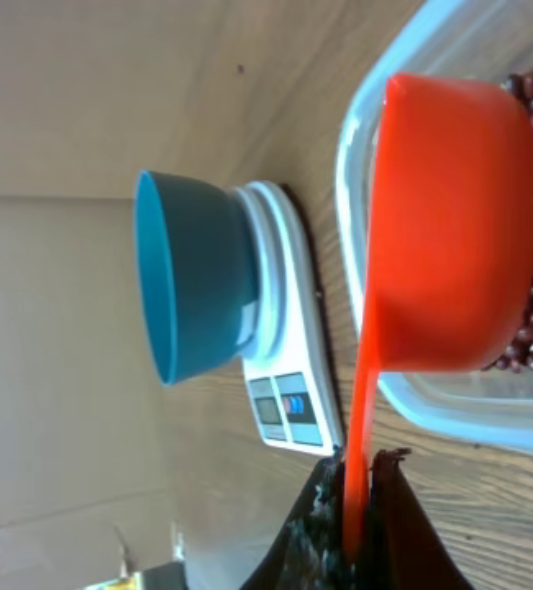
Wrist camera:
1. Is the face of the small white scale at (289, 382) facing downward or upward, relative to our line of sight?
down
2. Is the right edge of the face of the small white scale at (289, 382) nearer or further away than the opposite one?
nearer
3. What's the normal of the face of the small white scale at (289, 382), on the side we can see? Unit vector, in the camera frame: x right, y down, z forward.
[-0.92, 0.20, -0.35]
